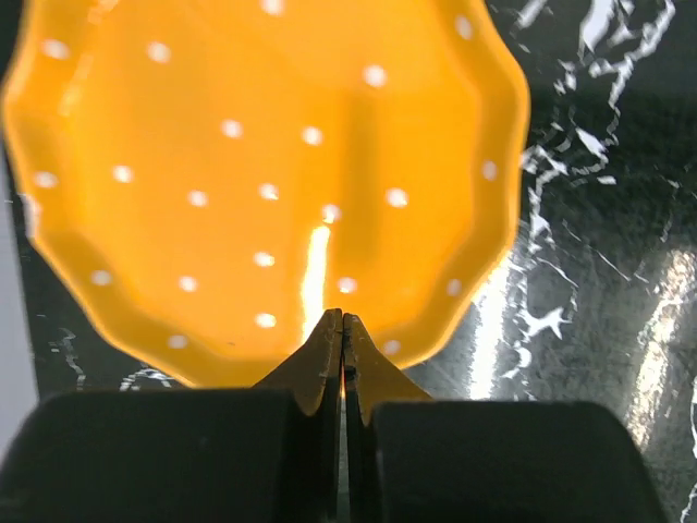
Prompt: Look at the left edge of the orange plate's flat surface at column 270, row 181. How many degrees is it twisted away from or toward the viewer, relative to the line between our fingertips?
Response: 7 deg away

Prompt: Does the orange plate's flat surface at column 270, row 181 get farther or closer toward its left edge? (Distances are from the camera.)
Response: farther

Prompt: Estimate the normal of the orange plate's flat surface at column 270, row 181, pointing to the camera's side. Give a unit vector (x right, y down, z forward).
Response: [-0.12, 0.24, -0.96]

